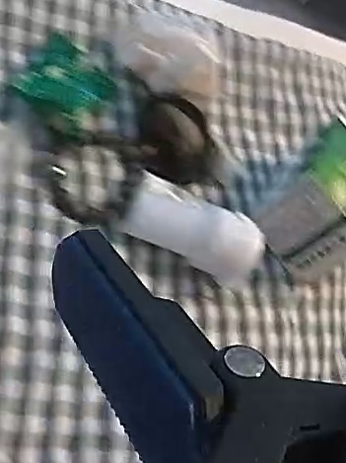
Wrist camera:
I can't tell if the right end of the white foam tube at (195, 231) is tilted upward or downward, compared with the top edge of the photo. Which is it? Down.
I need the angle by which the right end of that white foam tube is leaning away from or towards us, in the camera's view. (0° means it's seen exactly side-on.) 5 degrees away.
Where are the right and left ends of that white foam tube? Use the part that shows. (258, 264) and (132, 198)
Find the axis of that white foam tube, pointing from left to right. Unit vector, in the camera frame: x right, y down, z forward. [0.88, 0.46, 0.06]
